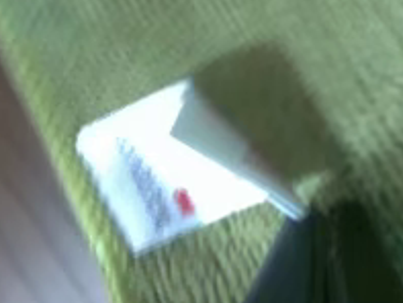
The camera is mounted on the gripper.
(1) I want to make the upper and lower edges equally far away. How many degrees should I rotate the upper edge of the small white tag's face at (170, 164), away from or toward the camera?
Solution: Turn it 20 deg away from the camera
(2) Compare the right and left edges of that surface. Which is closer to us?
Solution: The right edge
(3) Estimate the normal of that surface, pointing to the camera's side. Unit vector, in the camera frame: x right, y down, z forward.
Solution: [-0.48, 0.27, -0.84]
